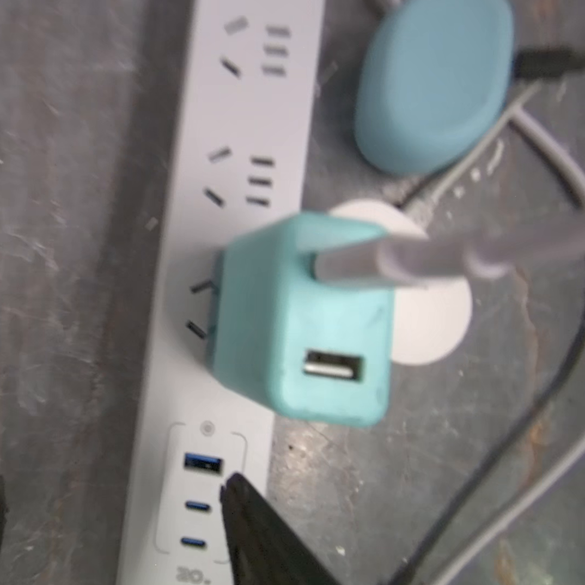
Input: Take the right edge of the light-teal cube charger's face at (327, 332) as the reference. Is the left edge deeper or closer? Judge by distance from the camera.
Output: closer
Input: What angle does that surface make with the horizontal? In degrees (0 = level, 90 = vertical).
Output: 1 degree
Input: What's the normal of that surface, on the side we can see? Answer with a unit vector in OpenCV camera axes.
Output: x=0.40, y=0.01, z=-0.92
